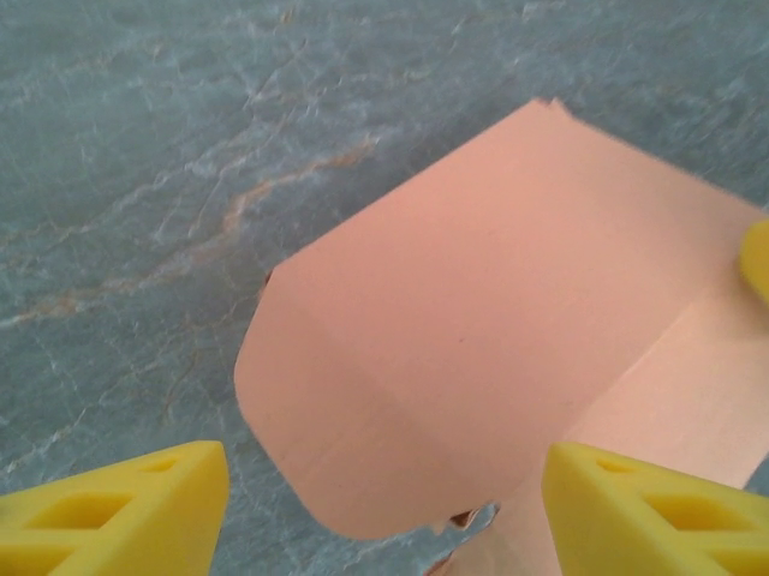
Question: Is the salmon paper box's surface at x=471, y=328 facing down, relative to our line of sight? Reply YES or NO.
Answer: NO

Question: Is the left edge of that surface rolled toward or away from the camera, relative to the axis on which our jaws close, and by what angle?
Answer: 2 degrees away

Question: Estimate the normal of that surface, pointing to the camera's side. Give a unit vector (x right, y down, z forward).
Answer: (-0.05, -0.56, -0.83)

